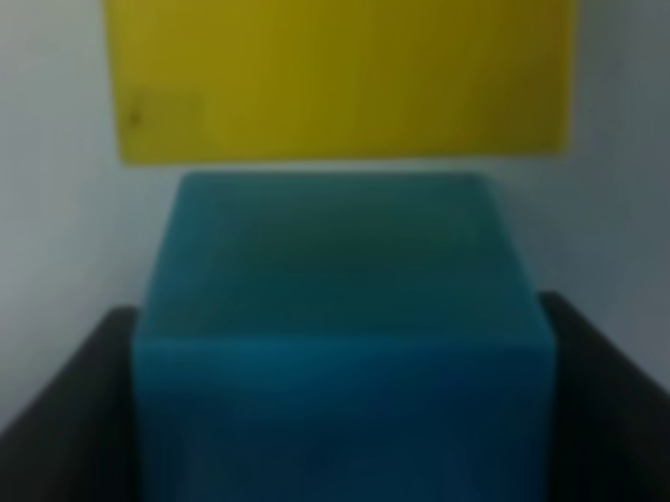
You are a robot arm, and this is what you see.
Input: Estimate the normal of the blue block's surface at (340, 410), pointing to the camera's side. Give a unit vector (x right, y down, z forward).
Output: [0.06, 0.42, -0.90]
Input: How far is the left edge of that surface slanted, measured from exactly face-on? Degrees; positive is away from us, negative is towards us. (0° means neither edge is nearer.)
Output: -4
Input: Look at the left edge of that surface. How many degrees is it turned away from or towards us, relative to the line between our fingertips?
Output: 1° away from us
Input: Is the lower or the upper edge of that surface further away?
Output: the lower edge
